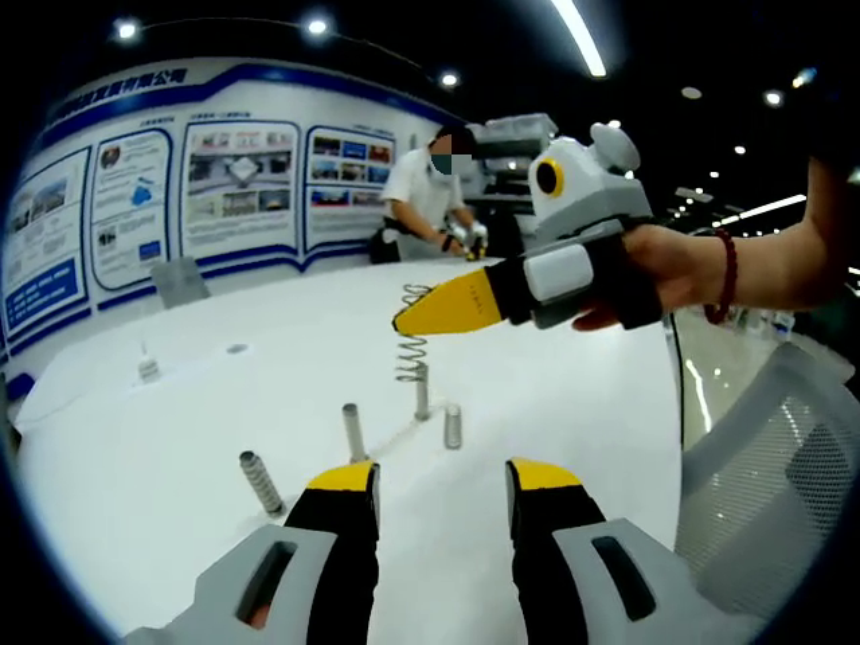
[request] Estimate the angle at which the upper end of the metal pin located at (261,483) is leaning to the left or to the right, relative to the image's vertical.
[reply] To the left by 28°
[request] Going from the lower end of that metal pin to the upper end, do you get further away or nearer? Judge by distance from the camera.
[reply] Nearer
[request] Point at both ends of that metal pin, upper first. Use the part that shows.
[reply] (245,451) and (279,514)
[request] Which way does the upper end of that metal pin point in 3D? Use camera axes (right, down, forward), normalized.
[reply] (0.02, -0.95, -0.31)
